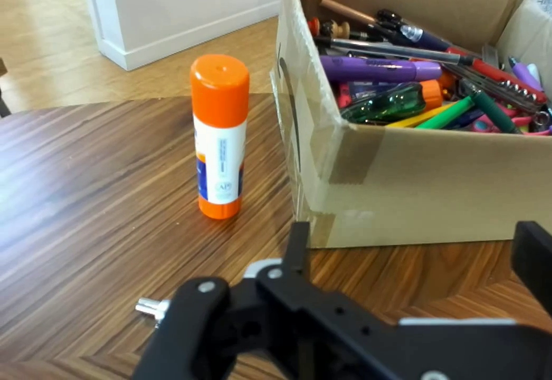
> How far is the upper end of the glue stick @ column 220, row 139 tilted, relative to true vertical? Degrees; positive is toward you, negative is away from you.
0
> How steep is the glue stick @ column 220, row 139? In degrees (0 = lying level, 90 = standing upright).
89 degrees
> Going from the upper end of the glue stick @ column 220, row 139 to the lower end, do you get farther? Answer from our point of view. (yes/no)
Yes
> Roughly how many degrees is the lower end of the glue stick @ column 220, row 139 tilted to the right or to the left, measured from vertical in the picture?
0 degrees
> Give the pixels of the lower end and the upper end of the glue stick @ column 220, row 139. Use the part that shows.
column 220, row 219 and column 220, row 54
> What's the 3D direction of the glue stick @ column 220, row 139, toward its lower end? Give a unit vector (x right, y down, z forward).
(-0.10, 0.65, 0.75)
